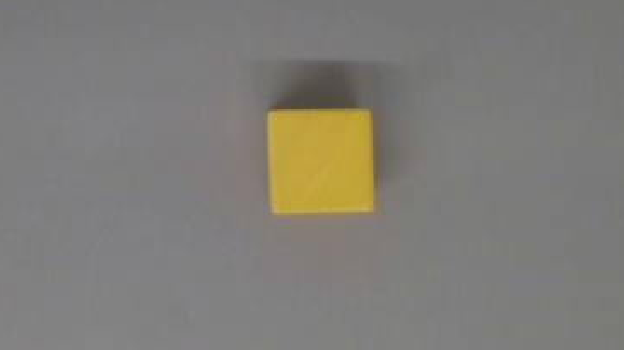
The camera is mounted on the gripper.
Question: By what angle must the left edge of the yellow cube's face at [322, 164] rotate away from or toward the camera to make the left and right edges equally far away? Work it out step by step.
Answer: Normal (right, down, forward): [0.06, -0.03, -1.00]
Result: turn it away from the camera by 4°

